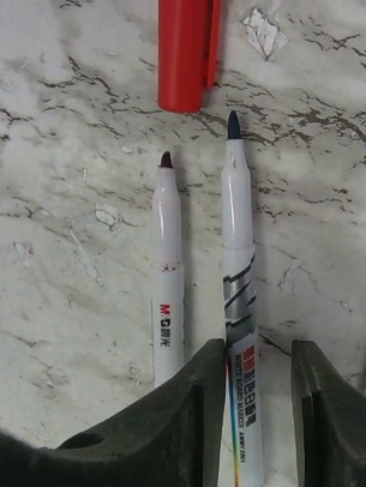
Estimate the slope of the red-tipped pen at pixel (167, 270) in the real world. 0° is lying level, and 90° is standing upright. 6°
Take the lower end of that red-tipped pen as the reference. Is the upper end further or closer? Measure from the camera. Closer
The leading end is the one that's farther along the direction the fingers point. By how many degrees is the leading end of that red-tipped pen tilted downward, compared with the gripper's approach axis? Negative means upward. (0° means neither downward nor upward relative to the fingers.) -59
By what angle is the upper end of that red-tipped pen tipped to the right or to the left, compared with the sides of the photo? 0°
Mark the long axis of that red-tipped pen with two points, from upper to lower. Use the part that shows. (167, 151) and (168, 386)
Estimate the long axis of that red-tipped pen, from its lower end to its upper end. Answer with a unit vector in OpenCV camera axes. x=0.02, y=-0.97, z=-0.25
